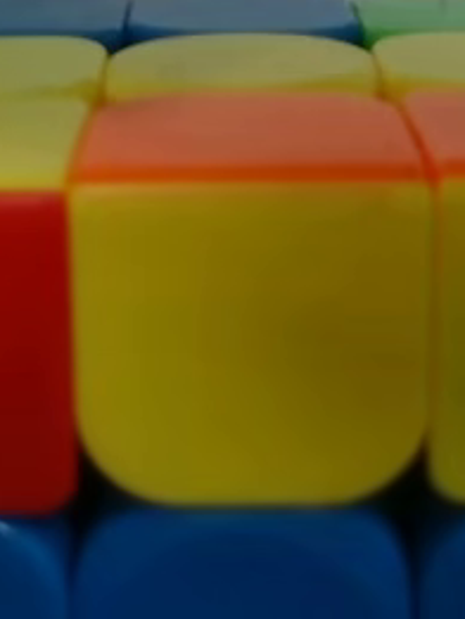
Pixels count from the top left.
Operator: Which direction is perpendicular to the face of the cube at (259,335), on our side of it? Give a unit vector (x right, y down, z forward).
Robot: (0.01, 0.37, -0.93)
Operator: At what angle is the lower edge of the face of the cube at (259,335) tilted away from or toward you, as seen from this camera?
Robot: Away by 23°
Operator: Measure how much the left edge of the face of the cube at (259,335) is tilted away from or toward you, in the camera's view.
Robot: Toward by 1°
